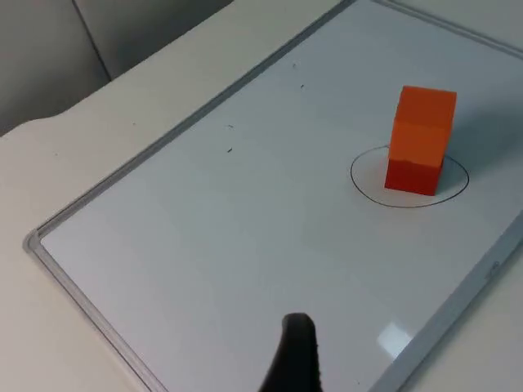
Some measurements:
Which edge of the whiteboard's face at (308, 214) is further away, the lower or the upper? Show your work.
Normal (right, down, forward): (-0.14, -0.61, -0.78)
Result: the upper edge
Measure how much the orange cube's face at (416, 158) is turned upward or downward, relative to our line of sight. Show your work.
Normal (right, down, forward): (-0.34, 0.77, -0.53)
Result: 48° downward
